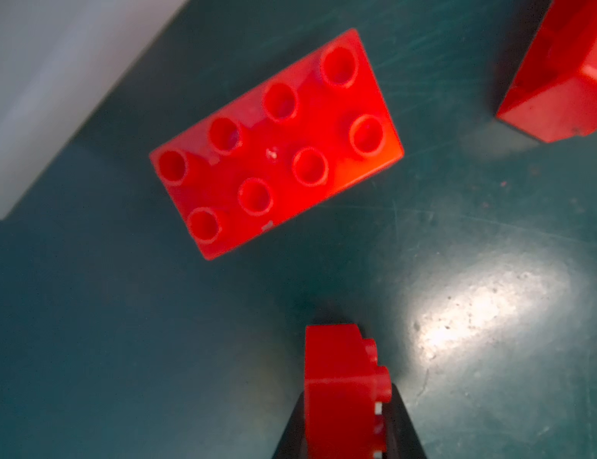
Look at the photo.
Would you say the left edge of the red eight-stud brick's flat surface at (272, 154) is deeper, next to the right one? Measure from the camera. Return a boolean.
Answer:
true
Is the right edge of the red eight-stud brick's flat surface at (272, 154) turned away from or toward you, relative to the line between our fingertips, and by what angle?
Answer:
toward by 5°
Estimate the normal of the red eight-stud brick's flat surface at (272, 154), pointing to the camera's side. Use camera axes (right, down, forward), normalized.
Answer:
(-0.25, 0.06, -0.97)
